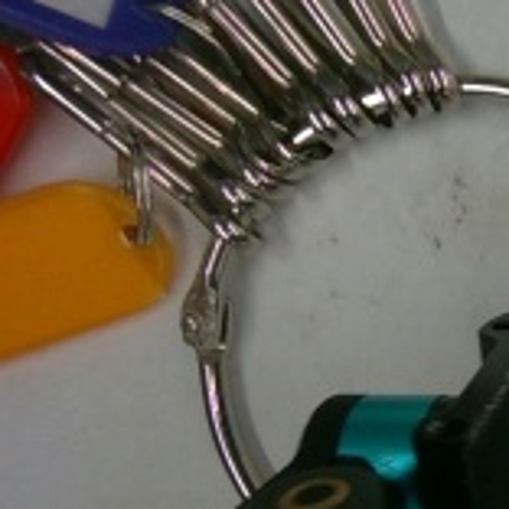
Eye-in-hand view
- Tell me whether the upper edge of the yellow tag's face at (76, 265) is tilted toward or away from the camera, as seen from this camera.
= Toward
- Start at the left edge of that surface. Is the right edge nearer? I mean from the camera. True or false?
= True
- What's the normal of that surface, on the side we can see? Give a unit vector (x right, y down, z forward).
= (-0.30, 0.22, -0.93)
